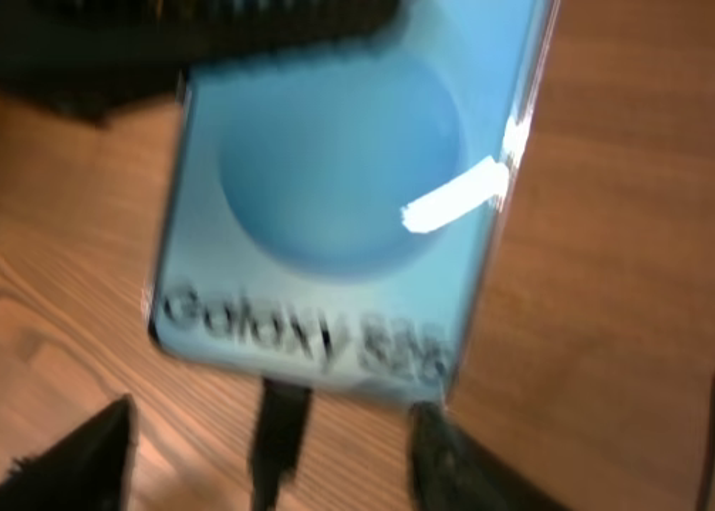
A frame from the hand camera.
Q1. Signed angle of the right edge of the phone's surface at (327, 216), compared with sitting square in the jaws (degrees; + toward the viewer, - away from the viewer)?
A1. 5

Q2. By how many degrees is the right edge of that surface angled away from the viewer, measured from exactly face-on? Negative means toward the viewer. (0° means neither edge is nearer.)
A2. 1

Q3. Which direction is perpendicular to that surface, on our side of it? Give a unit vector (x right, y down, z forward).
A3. (0.08, 0.01, -1.00)

